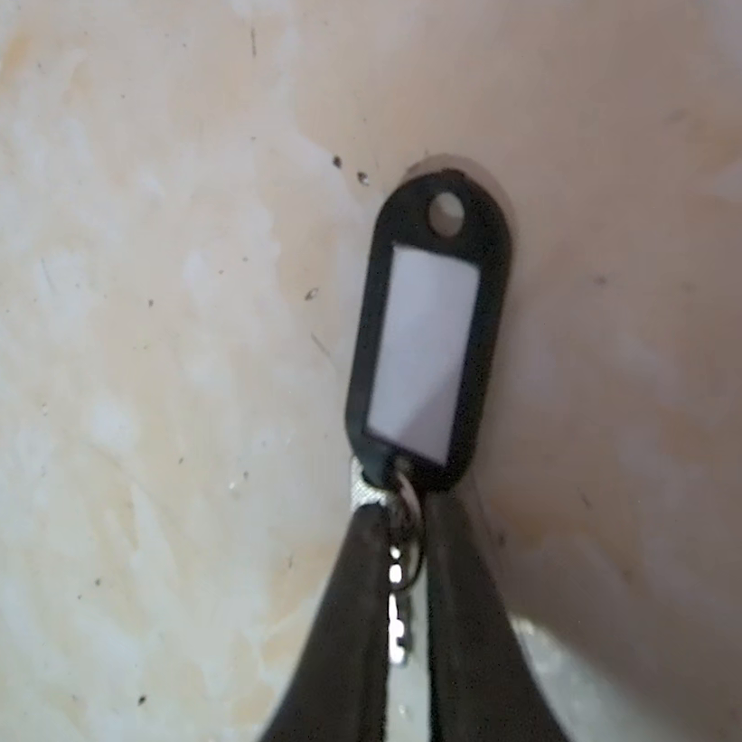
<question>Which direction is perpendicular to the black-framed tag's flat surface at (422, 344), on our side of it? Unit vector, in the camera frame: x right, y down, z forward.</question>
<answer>x=-0.50, y=0.25, z=-0.83</answer>
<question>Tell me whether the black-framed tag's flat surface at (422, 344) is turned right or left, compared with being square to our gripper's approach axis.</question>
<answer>left</answer>
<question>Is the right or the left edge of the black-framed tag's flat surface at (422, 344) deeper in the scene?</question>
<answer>left</answer>
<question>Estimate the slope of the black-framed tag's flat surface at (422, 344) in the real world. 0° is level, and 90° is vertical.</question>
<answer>3°</answer>
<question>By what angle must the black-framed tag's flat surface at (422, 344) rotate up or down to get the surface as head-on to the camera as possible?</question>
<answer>turn it up by 14°</answer>
